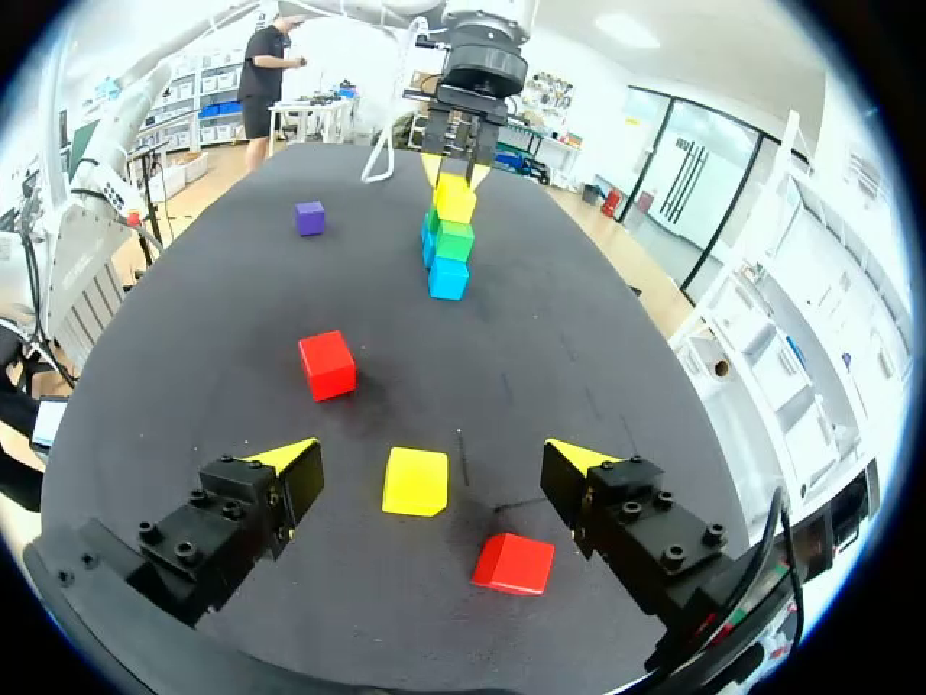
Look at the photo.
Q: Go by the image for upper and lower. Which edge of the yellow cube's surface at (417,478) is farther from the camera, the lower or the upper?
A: the upper edge
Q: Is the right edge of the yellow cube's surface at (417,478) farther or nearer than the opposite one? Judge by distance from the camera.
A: farther
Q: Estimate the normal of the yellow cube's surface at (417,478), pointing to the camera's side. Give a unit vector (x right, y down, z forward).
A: (0.26, -0.64, -0.72)
